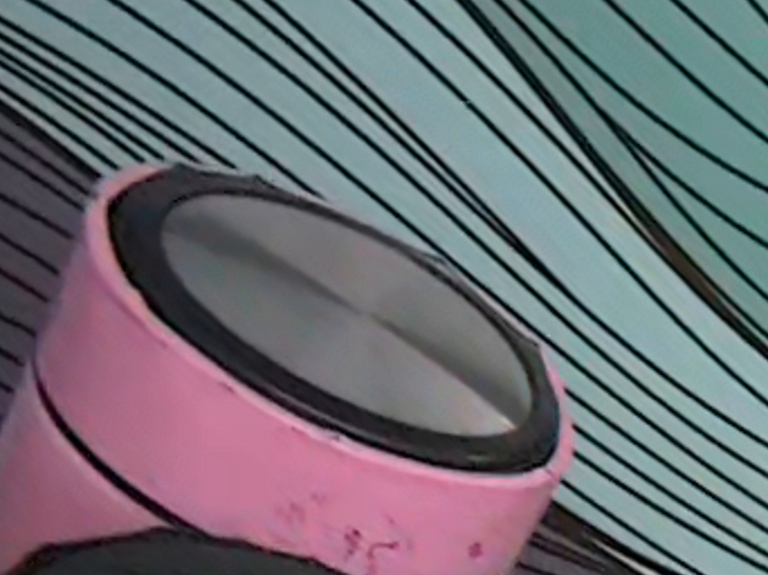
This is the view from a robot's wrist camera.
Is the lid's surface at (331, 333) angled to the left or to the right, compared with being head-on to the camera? Right.
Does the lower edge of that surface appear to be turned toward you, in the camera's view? Yes.
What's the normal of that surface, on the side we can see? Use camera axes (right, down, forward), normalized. x=0.38, y=-0.75, z=-0.54
